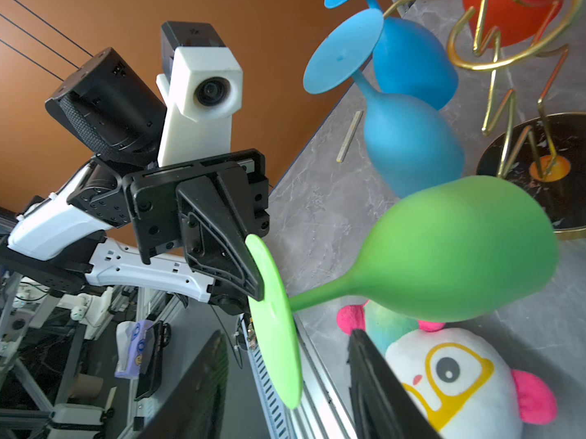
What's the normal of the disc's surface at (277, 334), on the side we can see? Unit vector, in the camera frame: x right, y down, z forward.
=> (-0.90, 0.12, -0.42)
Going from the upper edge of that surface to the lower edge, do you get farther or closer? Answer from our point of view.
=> Farther.
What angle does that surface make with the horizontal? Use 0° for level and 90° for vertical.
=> 37°.
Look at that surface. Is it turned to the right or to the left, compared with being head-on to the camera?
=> Left.
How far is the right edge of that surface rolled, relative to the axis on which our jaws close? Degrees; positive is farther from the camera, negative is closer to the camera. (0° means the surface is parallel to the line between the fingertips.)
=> -66
